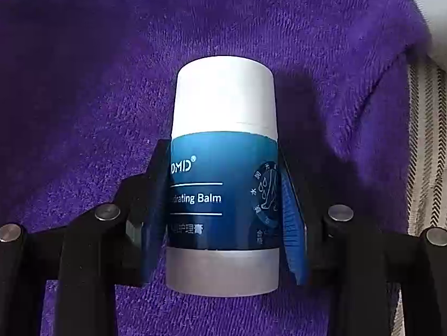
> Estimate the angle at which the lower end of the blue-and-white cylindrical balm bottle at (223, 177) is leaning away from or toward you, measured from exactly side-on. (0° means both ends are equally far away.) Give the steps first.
Ends: lower (218, 296); upper (228, 56)
Axis, upper to lower (right, down, forward): x=-0.04, y=0.99, z=-0.14
Result: 7 degrees toward
